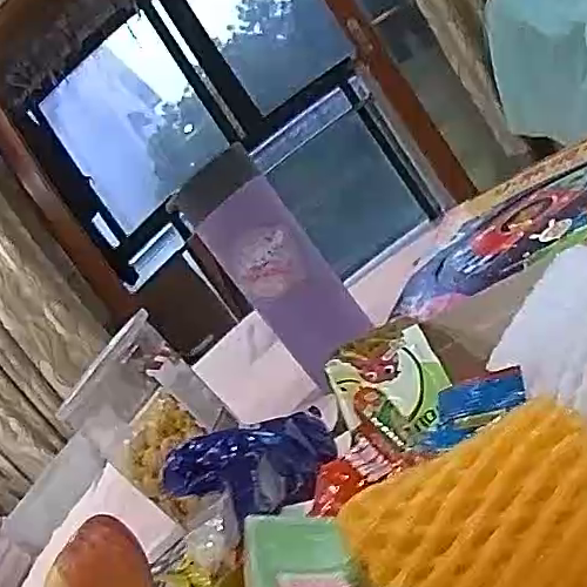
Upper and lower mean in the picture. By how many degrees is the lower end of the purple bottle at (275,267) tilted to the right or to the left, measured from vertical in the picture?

Right by 36 deg

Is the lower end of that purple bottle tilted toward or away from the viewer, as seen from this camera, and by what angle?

Away by 2 deg

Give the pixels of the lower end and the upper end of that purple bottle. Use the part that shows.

(351,366) and (204,167)

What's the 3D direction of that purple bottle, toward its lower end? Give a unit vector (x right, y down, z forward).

x=0.62, y=0.78, z=0.08

